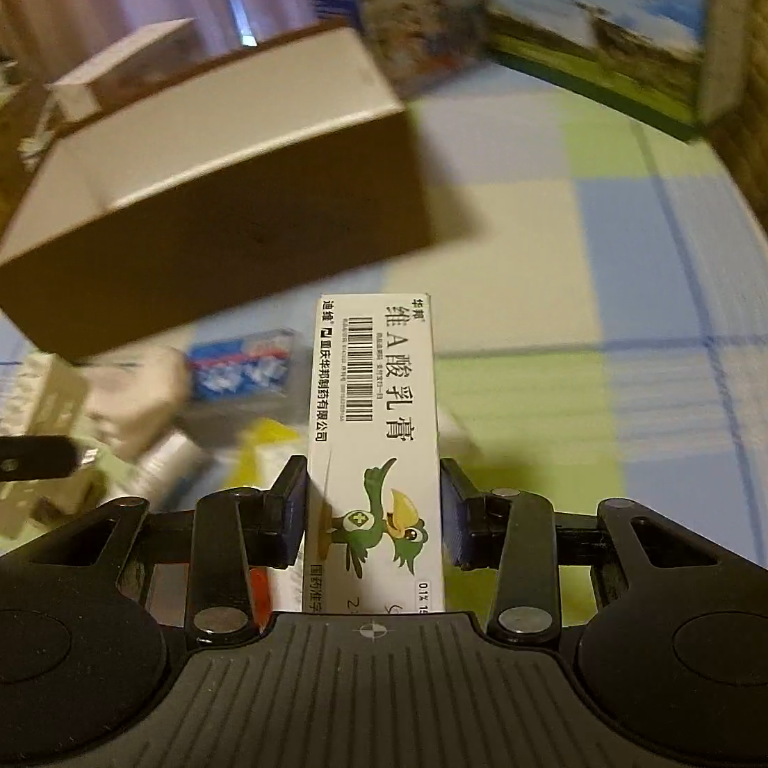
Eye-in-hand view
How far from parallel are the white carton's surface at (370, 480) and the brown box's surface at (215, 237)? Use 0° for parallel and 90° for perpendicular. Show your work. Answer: Normal (right, down, forward): (-0.01, -0.43, -0.90)
Other normal: (0.21, 0.81, -0.55)
Result: 81 degrees
